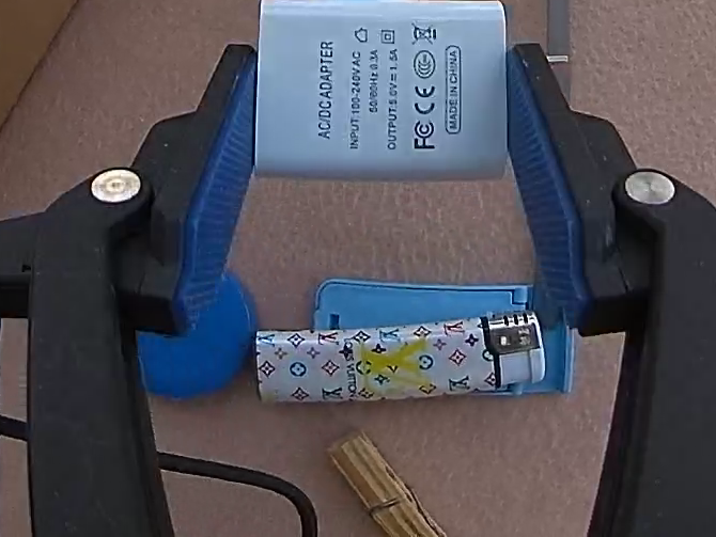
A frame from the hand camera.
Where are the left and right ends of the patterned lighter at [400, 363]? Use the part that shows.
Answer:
[256, 371] and [543, 340]
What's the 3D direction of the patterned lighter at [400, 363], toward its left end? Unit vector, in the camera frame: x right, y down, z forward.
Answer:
[-1.00, 0.10, 0.03]
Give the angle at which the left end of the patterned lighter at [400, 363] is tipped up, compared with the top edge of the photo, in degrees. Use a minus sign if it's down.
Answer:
-6
